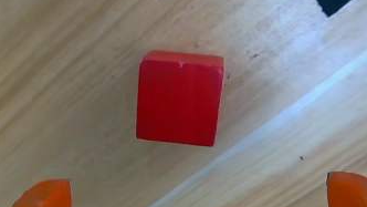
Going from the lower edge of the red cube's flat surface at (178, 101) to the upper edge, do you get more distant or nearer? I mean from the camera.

Nearer

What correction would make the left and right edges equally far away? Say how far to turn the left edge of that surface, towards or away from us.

Turn it 5 degrees towards us

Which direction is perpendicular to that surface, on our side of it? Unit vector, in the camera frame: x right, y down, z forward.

(-0.08, 0.22, -0.97)

